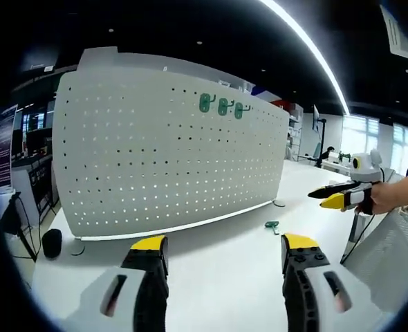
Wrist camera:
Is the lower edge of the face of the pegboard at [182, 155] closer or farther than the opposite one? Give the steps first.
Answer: Normal (right, down, forward): (0.46, 0.23, -0.85)
Result: farther
